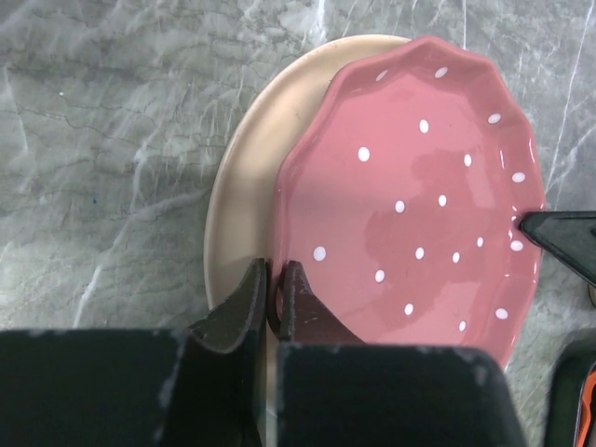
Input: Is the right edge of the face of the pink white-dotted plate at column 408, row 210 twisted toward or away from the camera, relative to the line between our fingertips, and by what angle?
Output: 30° away.
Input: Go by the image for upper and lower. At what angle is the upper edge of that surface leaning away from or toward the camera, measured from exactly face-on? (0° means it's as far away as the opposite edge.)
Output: 6° toward.
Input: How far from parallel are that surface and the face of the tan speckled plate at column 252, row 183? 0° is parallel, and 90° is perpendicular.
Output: 4°.
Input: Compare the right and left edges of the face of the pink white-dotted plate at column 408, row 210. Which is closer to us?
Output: Left.
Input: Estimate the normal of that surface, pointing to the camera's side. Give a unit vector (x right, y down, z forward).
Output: x=0.49, y=0.09, z=-0.86
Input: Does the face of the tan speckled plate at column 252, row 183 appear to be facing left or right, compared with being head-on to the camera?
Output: Right.
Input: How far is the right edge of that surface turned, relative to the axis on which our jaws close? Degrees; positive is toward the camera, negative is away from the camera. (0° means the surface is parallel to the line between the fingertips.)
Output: -27
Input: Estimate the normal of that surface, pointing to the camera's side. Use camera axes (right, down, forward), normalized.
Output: x=0.45, y=0.06, z=-0.89
